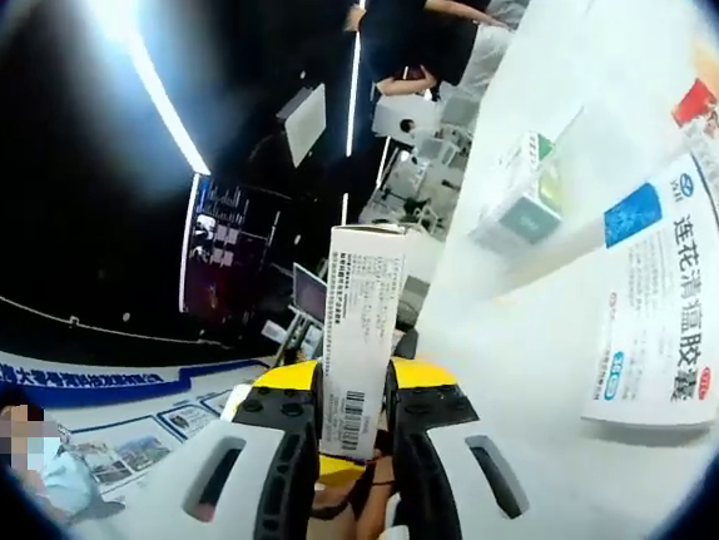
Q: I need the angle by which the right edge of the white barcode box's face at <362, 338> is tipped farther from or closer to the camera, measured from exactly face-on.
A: 3 deg closer.
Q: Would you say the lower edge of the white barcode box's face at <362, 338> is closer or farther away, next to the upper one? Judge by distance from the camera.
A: Farther away.
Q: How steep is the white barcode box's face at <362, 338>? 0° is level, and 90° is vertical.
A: 88 deg.
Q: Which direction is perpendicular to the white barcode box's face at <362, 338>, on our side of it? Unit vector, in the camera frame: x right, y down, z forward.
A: x=-0.06, y=0.13, z=-0.99
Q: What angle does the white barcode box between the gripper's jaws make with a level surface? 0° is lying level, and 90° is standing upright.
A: 20 deg.
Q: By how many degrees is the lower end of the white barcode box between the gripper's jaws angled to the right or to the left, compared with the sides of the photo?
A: 5 deg left.
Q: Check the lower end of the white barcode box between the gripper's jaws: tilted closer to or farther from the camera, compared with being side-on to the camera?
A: Farther.
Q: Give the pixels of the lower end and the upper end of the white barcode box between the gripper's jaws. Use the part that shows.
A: <346, 458> and <369, 224>
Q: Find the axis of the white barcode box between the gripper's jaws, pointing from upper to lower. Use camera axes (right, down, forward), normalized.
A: x=-0.08, y=0.99, z=0.13
